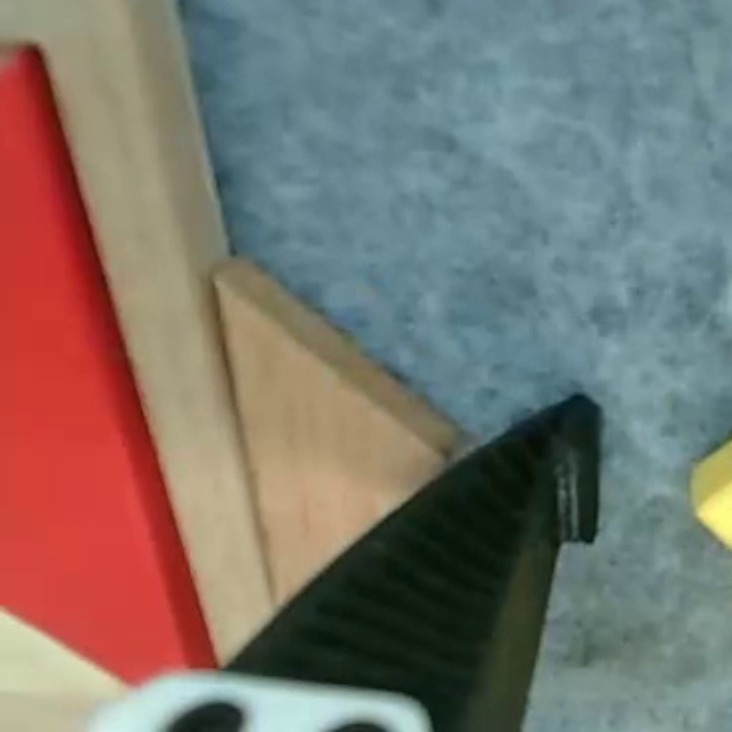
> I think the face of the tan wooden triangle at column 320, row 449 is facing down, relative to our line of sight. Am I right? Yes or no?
yes
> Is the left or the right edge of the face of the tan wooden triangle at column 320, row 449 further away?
left
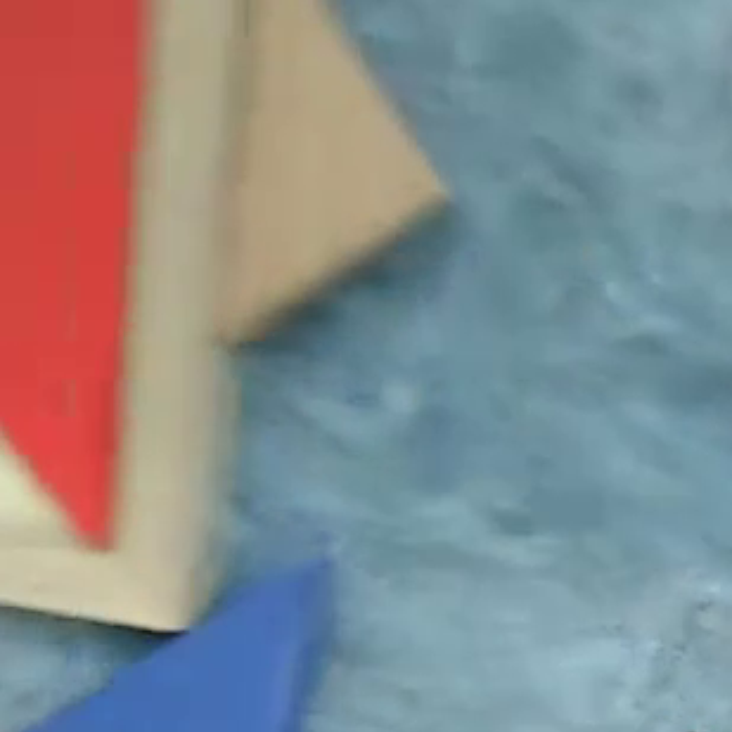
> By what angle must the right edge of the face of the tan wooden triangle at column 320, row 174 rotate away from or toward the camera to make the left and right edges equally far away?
turn it away from the camera by 22°
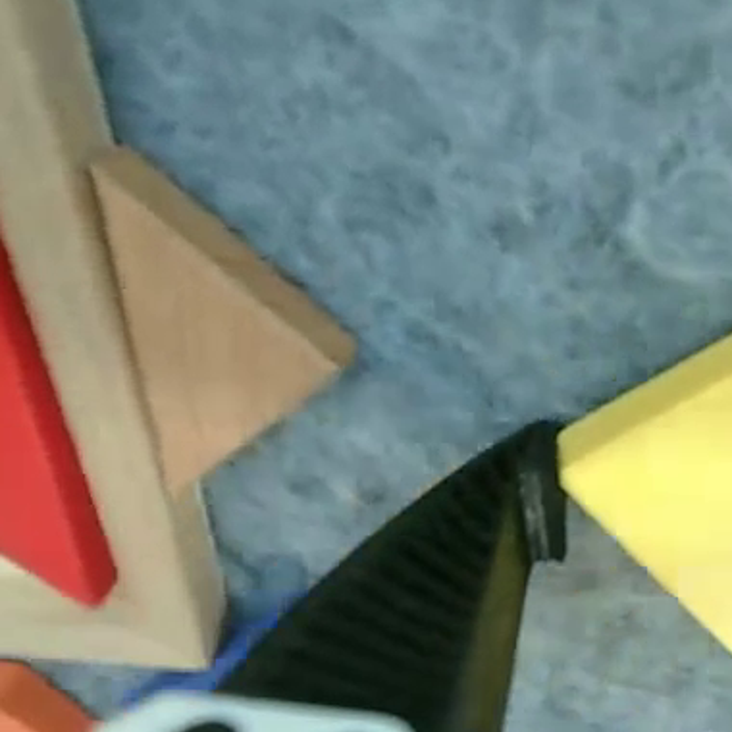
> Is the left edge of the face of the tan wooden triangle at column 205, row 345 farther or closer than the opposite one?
farther
